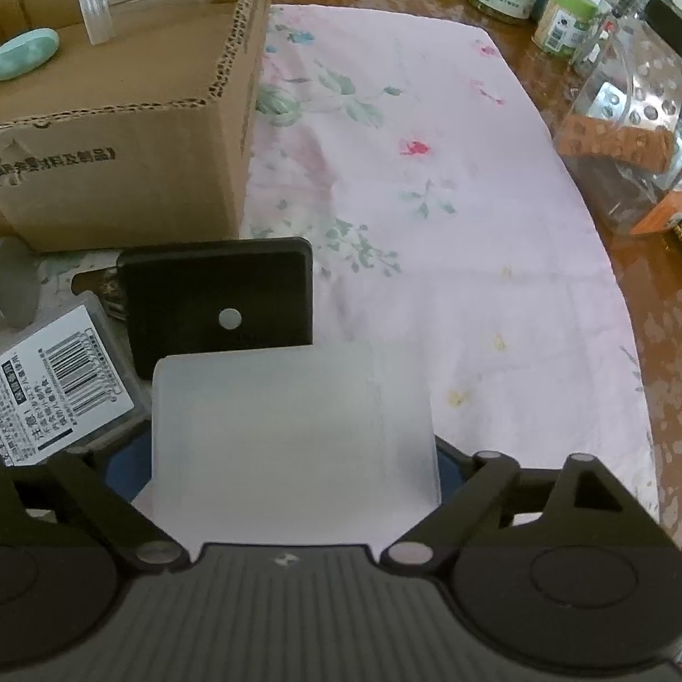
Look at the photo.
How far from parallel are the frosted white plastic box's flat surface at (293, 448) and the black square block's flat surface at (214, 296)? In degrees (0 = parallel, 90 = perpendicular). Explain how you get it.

Normal (right, down, forward): x=0.14, y=-0.30, z=-0.95
Other normal: x=0.18, y=0.31, z=-0.93
Result: 36 deg

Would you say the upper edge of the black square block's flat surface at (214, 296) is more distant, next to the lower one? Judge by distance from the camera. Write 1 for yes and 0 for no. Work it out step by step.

Normal (right, down, forward): x=0.18, y=0.31, z=-0.93
Result: 0

